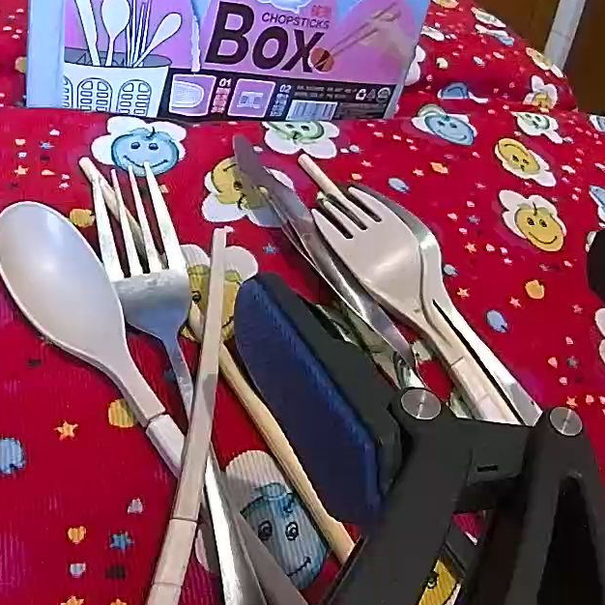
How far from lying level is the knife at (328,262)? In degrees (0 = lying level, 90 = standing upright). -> 1 deg.
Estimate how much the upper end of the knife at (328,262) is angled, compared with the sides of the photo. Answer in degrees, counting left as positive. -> 39
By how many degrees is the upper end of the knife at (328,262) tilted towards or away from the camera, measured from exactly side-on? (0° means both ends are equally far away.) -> 26 deg away.
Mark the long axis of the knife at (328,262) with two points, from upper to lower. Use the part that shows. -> (227,143) and (421,383)
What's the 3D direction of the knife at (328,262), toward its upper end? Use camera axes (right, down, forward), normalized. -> (-0.56, -0.73, 0.39)
